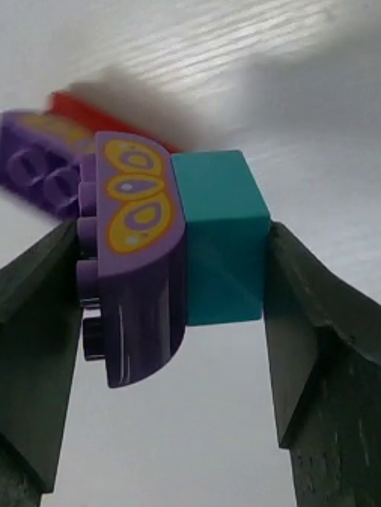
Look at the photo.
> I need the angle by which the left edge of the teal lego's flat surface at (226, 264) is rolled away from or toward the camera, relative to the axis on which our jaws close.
toward the camera by 7 degrees
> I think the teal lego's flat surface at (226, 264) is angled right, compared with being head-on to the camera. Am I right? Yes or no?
yes
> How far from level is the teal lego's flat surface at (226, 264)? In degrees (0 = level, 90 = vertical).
28 degrees
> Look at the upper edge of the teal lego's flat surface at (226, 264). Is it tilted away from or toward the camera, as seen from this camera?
toward the camera
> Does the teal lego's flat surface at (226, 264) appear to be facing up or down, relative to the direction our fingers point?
up
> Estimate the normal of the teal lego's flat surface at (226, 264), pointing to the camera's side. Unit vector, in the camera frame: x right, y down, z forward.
(0.11, 0.53, -0.84)
